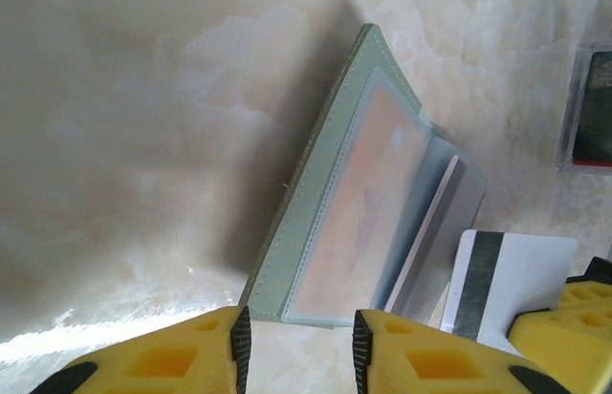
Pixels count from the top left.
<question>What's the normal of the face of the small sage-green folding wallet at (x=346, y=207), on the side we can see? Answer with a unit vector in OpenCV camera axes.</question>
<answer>x=0.71, y=0.22, z=-0.67</answer>
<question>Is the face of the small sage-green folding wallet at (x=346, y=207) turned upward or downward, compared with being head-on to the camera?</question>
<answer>Downward</answer>
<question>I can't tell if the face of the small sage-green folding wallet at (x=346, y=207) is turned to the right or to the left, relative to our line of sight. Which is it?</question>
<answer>To the right</answer>
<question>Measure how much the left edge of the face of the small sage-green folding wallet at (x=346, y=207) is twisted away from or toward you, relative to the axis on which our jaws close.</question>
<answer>45 degrees toward me</answer>
